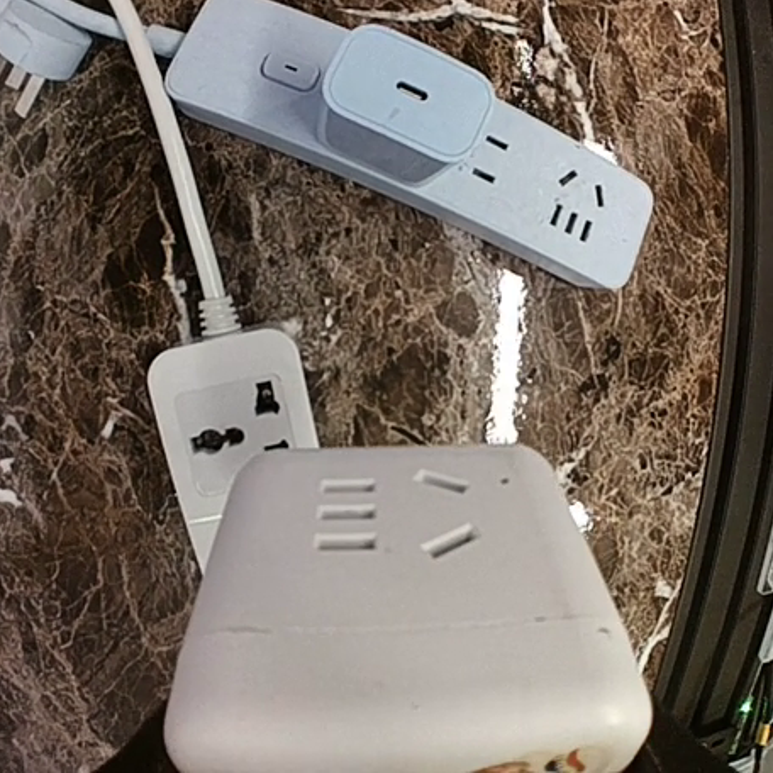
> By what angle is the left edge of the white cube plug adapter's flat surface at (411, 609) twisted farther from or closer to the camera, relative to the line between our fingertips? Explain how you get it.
Normal (right, down, forward): (-0.02, -0.90, -0.44)
Line between the fingertips: (1.00, -0.02, -0.04)
Result: closer by 1°
